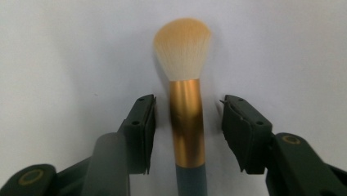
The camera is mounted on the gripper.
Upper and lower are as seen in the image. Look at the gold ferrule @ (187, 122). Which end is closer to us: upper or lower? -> The upper end
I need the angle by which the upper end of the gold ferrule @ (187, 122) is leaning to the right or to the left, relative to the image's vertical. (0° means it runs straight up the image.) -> To the left by 4°
